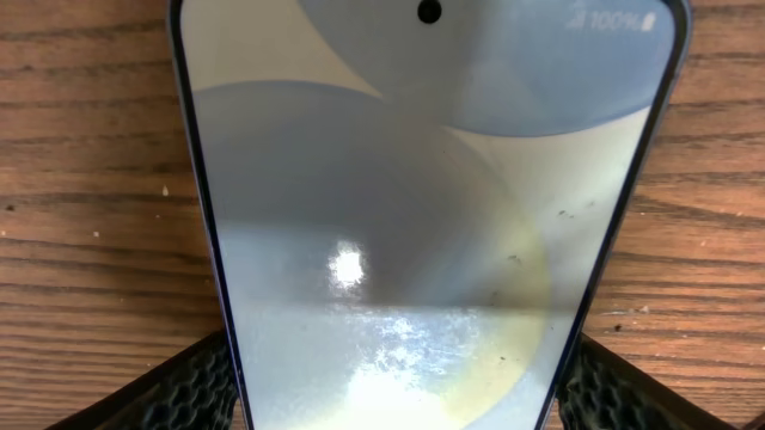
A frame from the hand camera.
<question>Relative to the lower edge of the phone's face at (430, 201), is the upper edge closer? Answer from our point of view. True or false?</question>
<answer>True</answer>
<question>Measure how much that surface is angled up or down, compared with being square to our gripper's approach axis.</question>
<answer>0°</answer>
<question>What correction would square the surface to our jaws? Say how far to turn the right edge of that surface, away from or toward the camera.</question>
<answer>Turn it away from the camera by 1°</answer>
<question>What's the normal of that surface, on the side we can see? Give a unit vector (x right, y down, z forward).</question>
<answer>x=-0.02, y=0.44, z=-0.90</answer>
